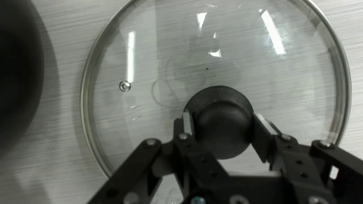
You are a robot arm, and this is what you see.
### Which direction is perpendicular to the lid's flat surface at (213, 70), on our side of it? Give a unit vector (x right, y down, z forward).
[-0.05, 0.23, -0.97]

